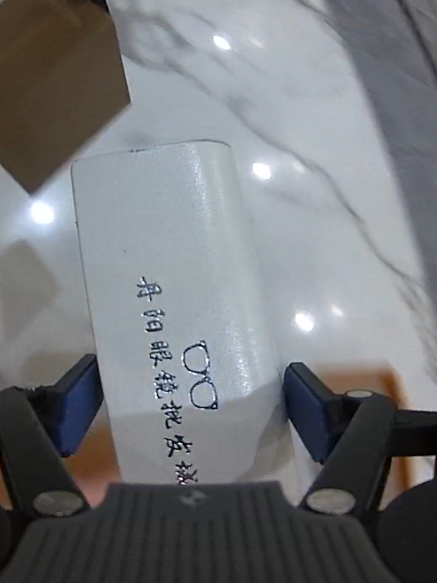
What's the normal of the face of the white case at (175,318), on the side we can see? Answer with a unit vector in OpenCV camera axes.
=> [0.11, -0.05, -0.99]
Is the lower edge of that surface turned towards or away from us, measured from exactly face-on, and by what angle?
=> 0°
